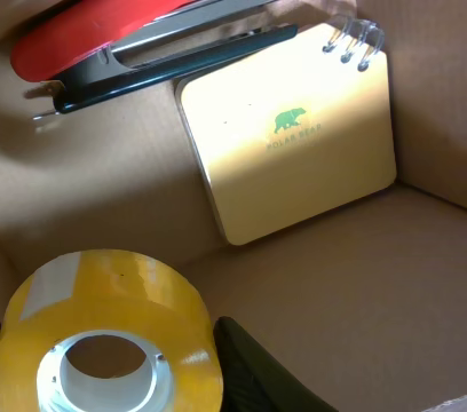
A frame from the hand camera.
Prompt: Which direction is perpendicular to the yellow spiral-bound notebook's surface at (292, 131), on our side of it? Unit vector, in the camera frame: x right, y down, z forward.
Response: [0.35, 0.44, -0.83]

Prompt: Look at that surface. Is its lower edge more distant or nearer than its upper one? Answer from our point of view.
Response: more distant

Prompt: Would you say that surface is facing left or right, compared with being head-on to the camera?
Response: right

